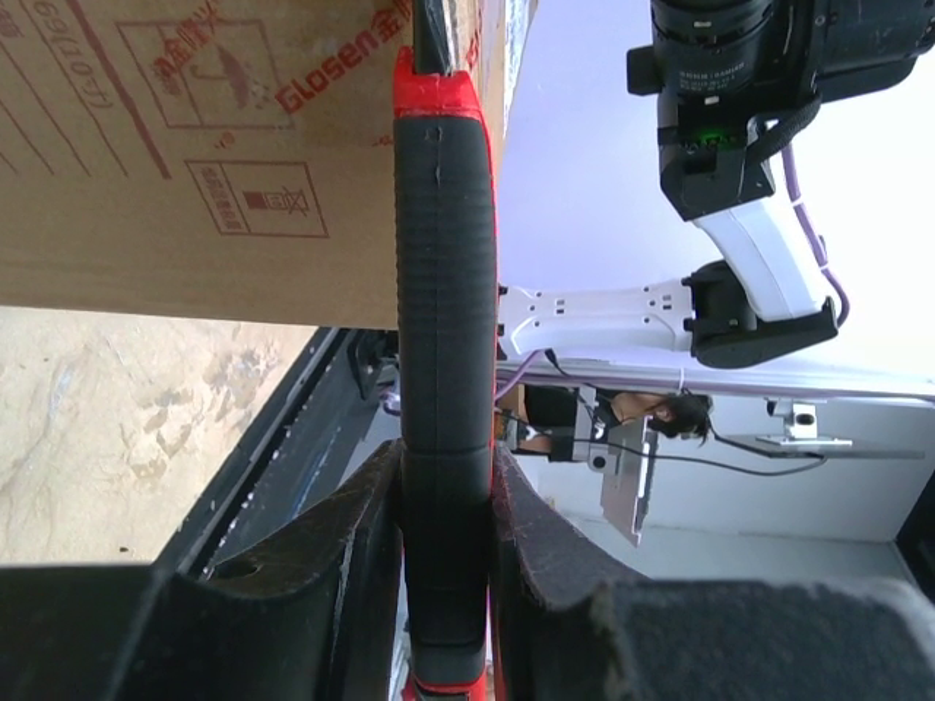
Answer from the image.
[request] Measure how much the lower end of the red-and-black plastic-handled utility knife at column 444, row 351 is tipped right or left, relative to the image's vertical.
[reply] right by 2°
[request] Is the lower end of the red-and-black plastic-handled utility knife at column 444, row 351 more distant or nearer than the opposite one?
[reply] more distant
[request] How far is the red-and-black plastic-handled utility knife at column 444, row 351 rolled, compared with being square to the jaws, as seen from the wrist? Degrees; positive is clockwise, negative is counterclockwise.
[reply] -1
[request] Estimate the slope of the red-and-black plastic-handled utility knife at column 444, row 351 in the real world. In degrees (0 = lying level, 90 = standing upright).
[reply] 2°
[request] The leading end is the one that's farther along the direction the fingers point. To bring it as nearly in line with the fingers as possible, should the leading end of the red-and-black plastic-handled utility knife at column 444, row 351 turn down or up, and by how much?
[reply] turn it down by 58°
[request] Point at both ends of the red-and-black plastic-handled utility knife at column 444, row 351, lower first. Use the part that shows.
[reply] column 454, row 699 and column 435, row 0
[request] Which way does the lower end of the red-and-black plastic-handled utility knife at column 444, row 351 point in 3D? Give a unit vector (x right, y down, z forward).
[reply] (0.02, 0.96, 0.28)
